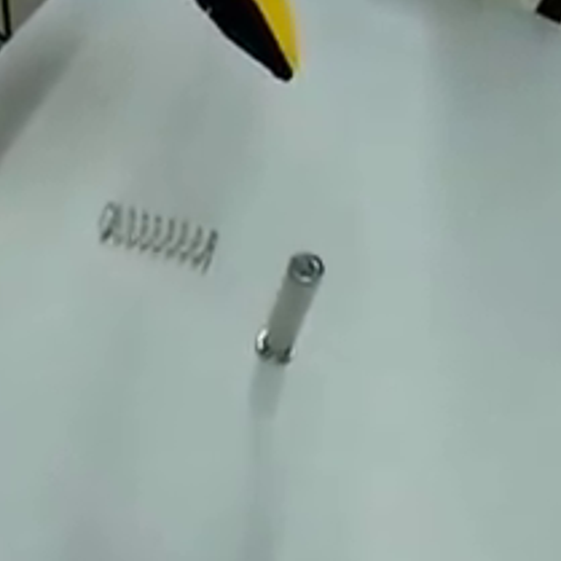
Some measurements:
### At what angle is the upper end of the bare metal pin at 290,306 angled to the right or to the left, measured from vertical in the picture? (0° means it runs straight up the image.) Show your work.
Ends: upper 313,253; lower 268,359
Result: 23 deg to the right

